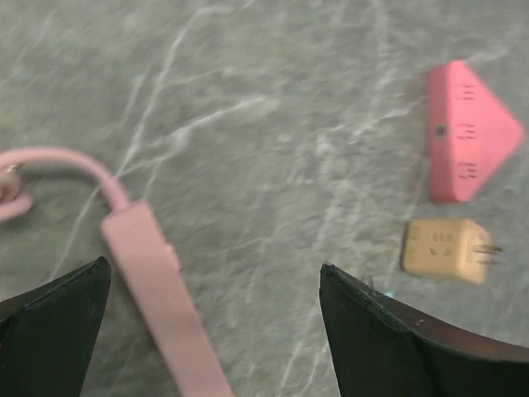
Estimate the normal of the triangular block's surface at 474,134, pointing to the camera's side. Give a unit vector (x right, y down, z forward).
[0.42, -0.06, -0.91]
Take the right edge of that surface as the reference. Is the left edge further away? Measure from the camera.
no
